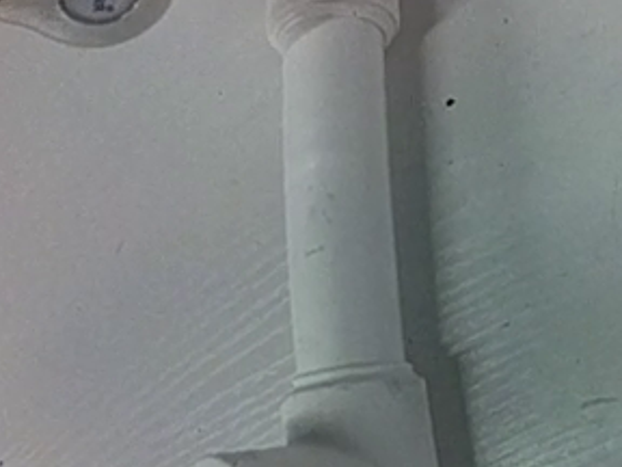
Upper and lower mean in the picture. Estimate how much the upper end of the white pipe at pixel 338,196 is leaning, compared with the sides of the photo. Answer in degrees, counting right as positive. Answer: -3
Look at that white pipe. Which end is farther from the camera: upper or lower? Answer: the upper end
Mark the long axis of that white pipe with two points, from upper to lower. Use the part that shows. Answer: 335,18 and 351,374
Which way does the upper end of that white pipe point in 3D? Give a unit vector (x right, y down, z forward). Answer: (-0.06, -0.95, 0.30)
